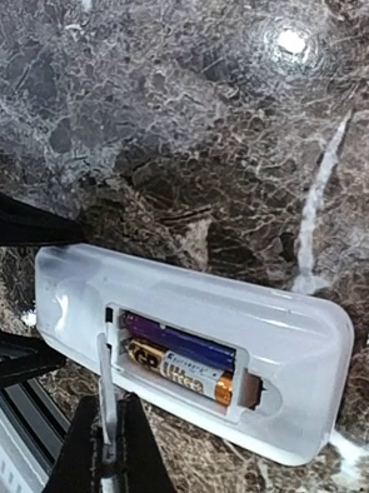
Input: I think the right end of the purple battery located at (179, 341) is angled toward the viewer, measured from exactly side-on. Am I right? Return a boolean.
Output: true
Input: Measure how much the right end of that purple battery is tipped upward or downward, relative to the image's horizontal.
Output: down by 21°
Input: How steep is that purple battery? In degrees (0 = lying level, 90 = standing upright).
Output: 1°
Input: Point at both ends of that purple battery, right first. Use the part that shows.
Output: (236, 362) and (121, 319)
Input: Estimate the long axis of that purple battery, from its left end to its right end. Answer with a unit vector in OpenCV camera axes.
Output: [0.80, 0.17, -0.58]
